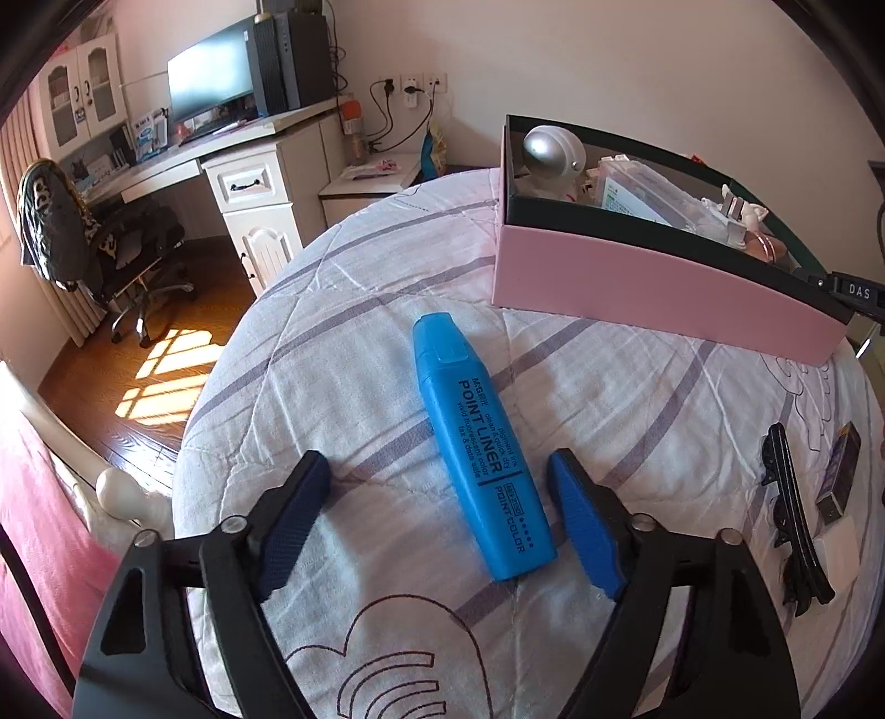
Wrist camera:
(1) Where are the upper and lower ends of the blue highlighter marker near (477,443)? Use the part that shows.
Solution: (428,313) and (525,572)
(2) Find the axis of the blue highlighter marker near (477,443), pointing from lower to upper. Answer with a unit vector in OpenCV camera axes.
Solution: [-0.29, -0.77, 0.56]
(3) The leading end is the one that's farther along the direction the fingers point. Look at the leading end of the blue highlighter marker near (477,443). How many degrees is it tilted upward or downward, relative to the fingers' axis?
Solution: 39 deg upward
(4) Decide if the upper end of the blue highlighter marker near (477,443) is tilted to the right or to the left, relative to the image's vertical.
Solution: to the left
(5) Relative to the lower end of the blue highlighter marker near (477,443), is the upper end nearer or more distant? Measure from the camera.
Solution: more distant
